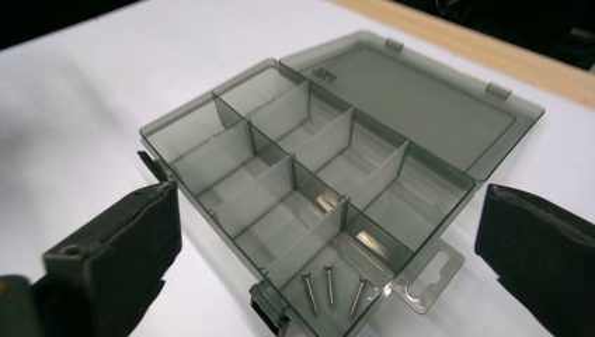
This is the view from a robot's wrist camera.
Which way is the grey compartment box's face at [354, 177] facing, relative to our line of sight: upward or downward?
Up
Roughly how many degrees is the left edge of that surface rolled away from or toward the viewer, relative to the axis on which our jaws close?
4 deg away
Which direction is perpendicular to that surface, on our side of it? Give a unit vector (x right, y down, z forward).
(-0.06, -0.60, -0.80)
